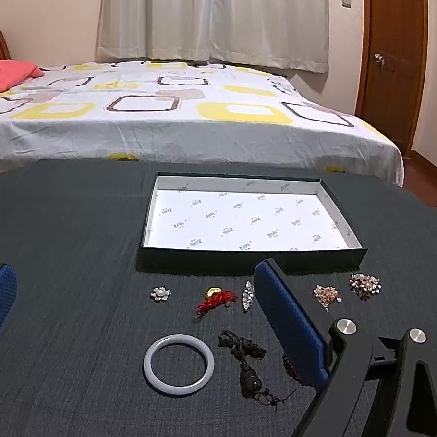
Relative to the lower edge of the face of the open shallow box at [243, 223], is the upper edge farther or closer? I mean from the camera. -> Farther
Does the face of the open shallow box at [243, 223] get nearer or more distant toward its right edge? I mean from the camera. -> More distant
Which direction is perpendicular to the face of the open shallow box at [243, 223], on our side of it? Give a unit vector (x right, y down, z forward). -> [0.11, -0.81, -0.58]
